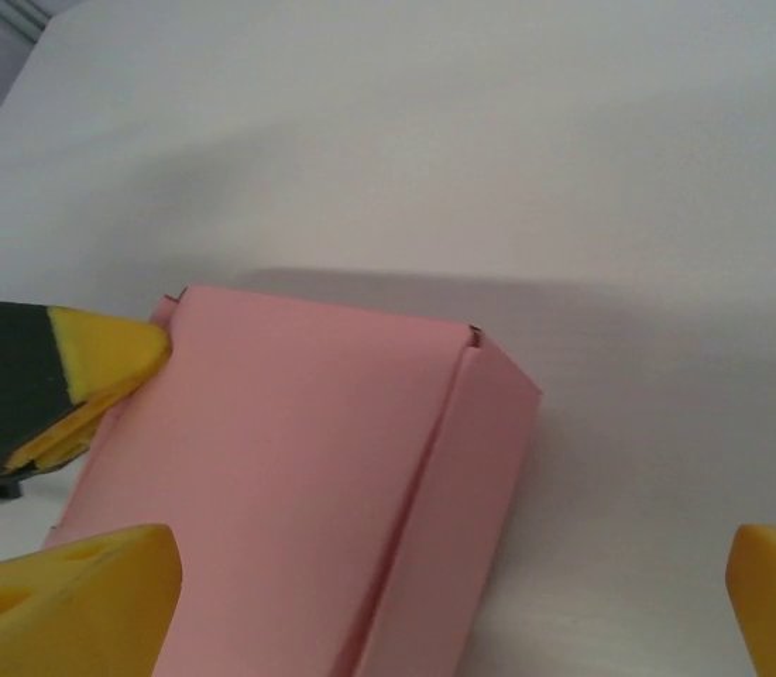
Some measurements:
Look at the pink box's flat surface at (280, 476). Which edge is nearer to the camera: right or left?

Right

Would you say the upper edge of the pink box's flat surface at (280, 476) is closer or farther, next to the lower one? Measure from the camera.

Farther

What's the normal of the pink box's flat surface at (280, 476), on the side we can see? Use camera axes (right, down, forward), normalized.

x=-0.59, y=-0.38, z=-0.72

